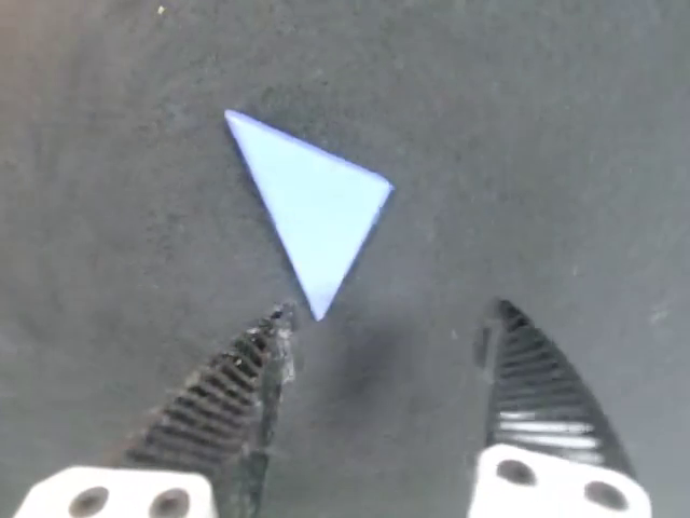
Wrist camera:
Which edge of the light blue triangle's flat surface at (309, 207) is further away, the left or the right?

right

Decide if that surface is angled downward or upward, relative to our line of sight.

down

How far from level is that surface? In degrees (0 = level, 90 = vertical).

1°

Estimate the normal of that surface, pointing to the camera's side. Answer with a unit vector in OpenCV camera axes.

(0.24, 0.44, -0.86)

